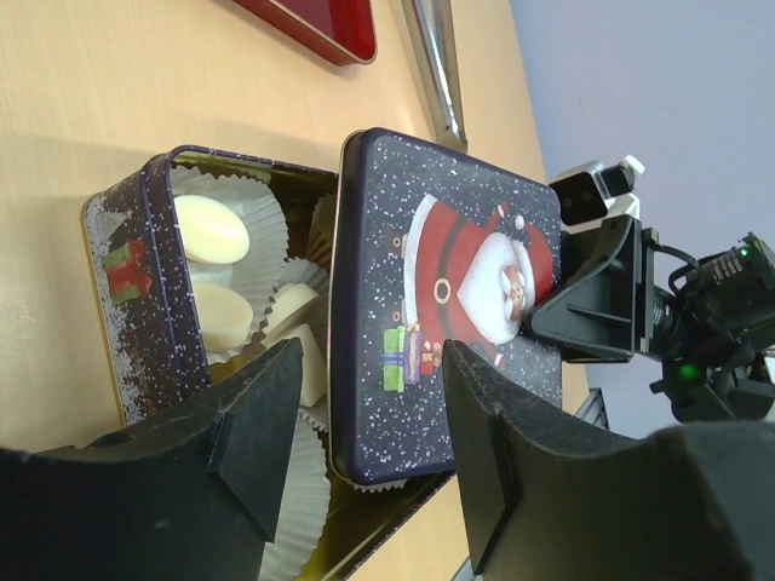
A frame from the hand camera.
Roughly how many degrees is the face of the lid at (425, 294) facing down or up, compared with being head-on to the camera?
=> Up by 5°
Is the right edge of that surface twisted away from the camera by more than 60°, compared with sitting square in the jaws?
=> No
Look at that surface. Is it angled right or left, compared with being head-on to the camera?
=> Right
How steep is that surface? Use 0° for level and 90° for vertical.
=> 18°
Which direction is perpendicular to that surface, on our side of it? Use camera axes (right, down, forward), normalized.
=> [0.63, -0.08, -0.77]
